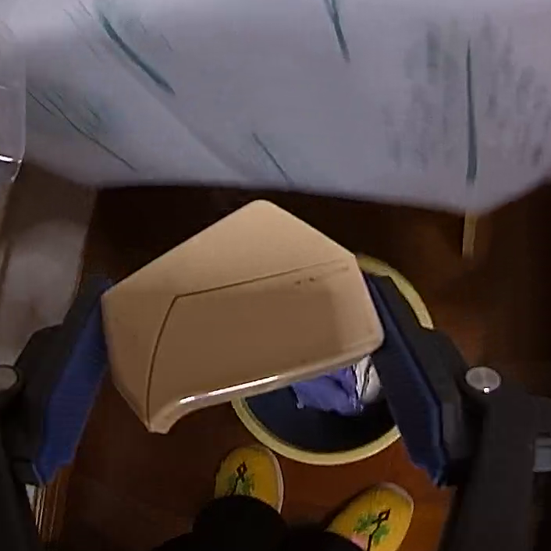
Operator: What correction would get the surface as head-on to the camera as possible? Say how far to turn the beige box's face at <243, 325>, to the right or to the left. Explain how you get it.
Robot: Normal (right, down, forward): x=0.00, y=-0.42, z=-0.91
Result: Turn it to the right by 3°
